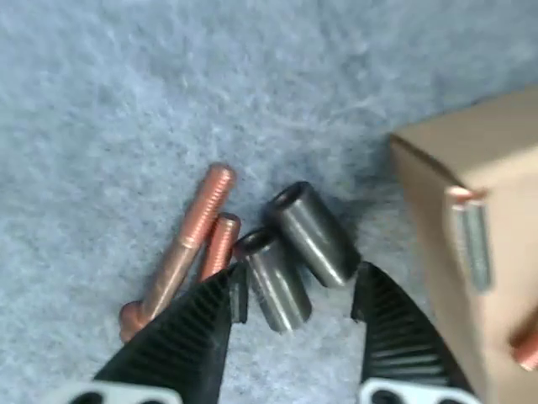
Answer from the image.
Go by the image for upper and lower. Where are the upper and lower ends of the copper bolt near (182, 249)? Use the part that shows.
(228, 166) and (130, 344)
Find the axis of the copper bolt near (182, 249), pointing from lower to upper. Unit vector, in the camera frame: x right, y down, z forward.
[0.50, -0.82, -0.28]
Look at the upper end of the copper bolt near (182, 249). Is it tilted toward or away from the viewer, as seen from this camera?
Toward the viewer.
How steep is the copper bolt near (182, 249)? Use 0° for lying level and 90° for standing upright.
2°.
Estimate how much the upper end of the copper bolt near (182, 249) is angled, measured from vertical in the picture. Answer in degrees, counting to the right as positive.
29
